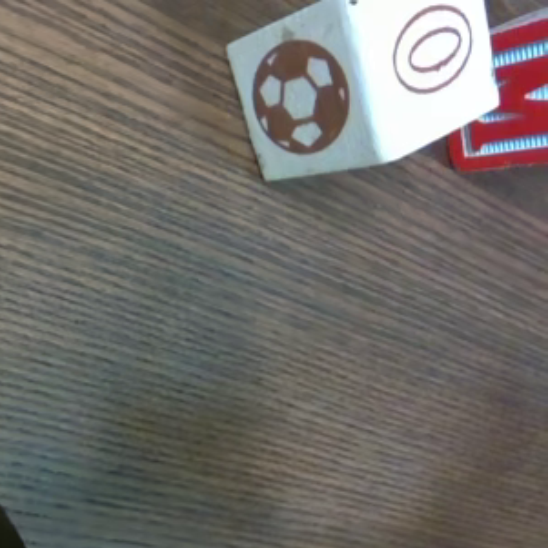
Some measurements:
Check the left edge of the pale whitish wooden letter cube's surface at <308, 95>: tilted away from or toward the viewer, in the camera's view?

away

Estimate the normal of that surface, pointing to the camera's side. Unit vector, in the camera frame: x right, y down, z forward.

(-0.66, 0.33, -0.68)

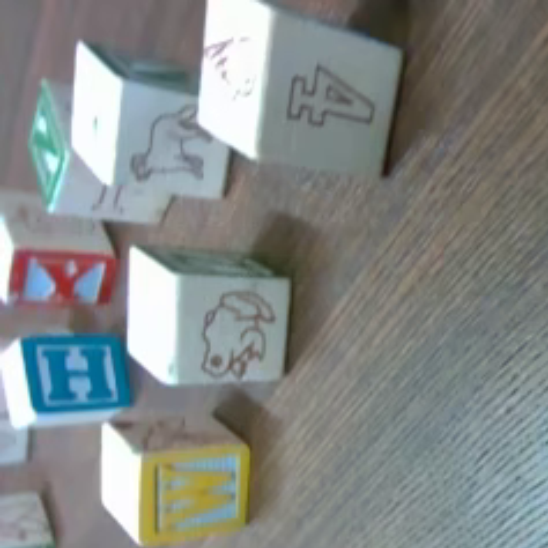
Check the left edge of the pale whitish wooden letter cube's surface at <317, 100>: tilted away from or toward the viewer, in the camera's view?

toward

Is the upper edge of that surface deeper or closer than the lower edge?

closer

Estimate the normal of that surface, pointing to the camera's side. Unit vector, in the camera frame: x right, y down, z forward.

(0.32, 0.32, -0.89)

